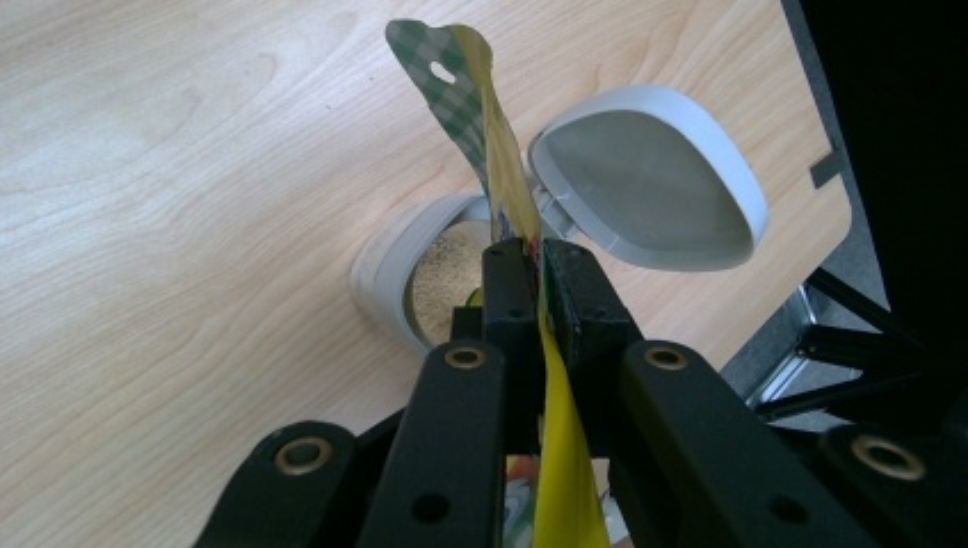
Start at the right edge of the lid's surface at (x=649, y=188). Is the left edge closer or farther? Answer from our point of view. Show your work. Normal (right, down, forward): [-0.60, 0.77, -0.22]
Result: Farther
